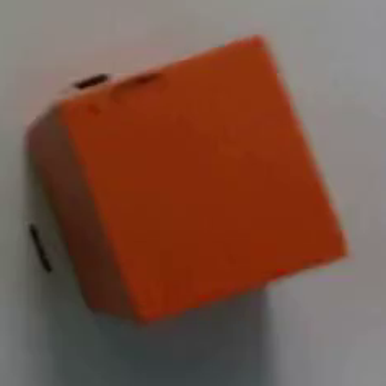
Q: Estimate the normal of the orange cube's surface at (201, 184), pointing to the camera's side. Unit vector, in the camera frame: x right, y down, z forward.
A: [0.25, -0.16, -0.95]
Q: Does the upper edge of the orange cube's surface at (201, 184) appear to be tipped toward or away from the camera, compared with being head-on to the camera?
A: Away from the camera.
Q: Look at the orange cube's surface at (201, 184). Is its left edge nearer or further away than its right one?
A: Nearer.
